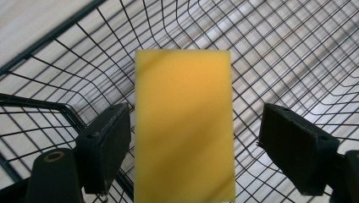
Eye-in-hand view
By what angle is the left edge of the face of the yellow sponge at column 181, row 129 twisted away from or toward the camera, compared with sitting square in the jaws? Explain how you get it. Normal (right, down, forward): x=0.06, y=-0.10, z=-0.99
Line between the fingertips: x=1.00, y=0.00, z=0.00
Result: 3 degrees toward.
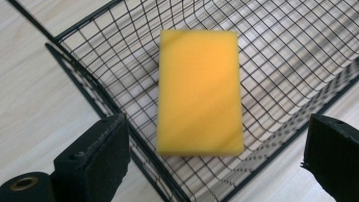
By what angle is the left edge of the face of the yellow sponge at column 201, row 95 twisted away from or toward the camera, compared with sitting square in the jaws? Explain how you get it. Normal (right, down, forward): x=-0.04, y=-0.27, z=-0.96
Line between the fingertips: x=1.00, y=0.00, z=-0.08
Result: 2 degrees toward.
